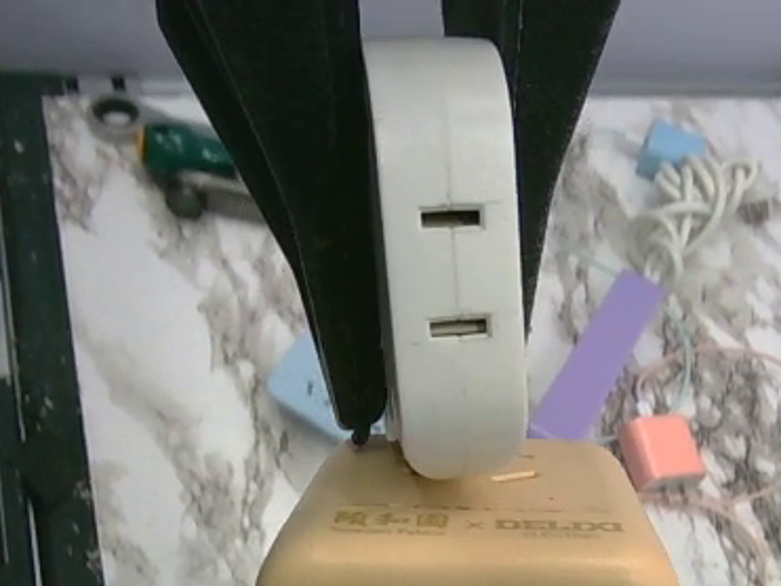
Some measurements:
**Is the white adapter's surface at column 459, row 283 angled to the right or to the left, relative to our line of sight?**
to the right

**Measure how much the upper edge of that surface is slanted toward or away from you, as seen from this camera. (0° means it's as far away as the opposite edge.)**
away from me by 1°

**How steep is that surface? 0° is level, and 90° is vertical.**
40°

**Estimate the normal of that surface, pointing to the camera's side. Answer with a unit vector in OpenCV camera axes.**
(0.09, -0.01, -1.00)

